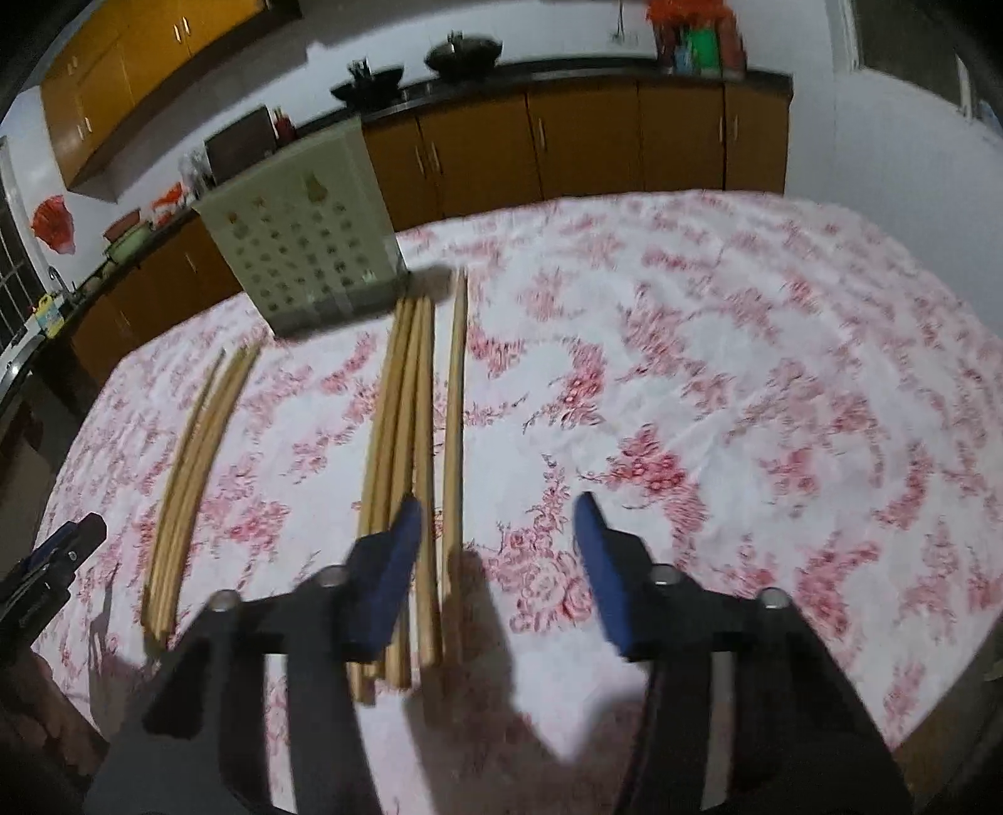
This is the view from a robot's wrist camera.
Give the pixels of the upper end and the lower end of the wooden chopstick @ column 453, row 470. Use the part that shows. column 462, row 274 and column 452, row 664
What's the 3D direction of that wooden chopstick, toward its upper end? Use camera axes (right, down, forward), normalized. (-0.05, -0.75, 0.66)
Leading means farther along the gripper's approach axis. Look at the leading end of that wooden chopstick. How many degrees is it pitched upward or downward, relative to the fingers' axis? 34° up
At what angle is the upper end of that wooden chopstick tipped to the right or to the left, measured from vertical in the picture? 1° right
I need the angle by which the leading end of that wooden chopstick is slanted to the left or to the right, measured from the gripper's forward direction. 3° left
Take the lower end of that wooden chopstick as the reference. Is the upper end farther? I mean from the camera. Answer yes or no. yes
